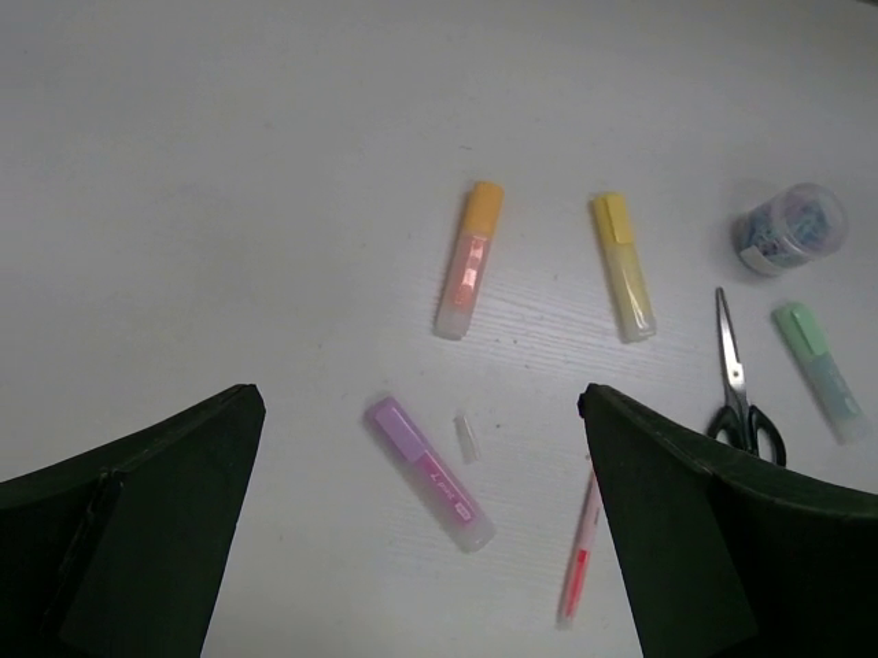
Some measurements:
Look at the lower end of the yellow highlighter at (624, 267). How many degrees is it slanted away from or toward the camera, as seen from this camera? Toward the camera by 7 deg
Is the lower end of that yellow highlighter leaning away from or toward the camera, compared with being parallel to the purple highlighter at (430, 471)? Toward the camera
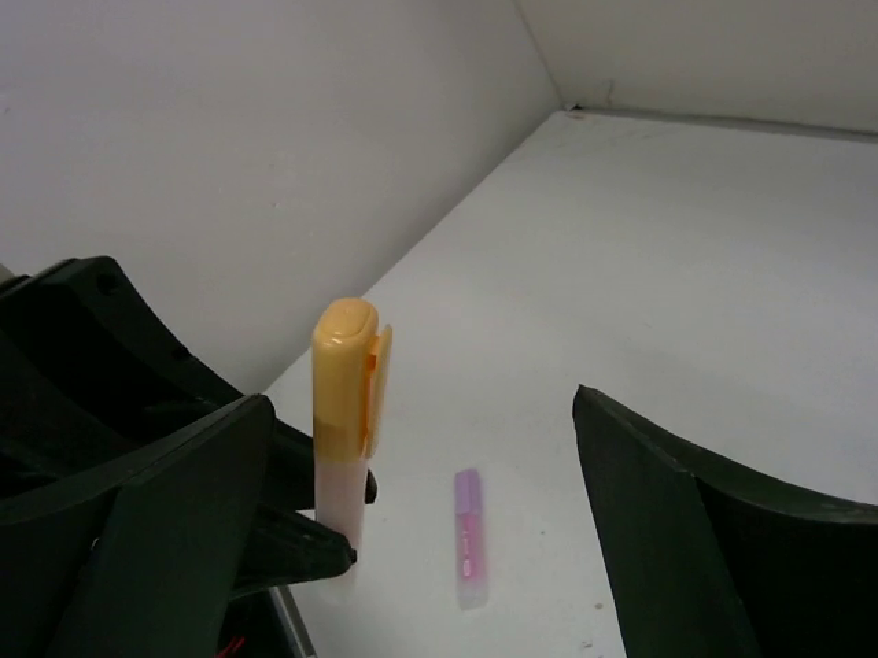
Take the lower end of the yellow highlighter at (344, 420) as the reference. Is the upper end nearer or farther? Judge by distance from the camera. Nearer
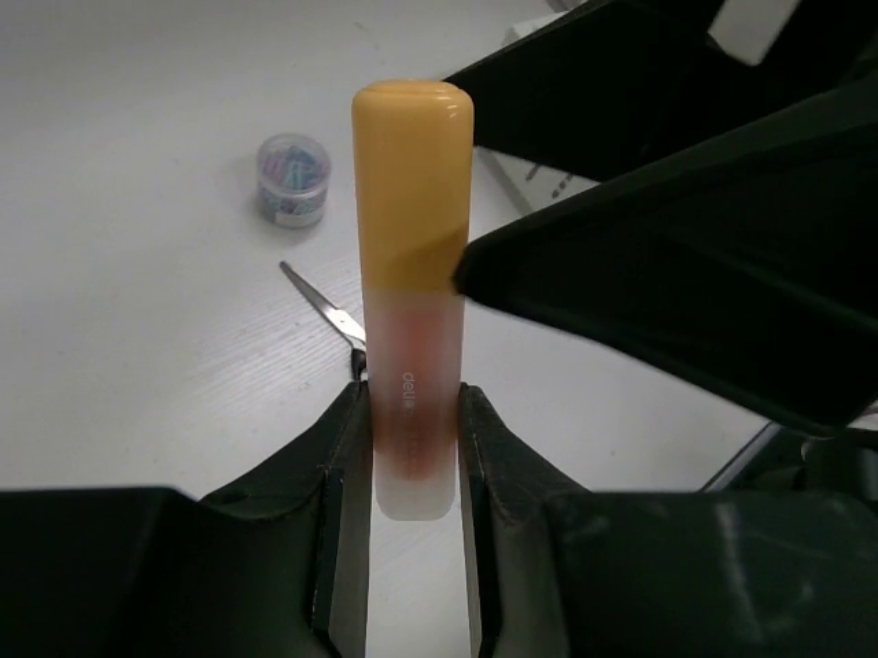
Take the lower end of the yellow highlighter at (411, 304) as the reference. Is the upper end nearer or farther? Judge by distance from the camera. Nearer
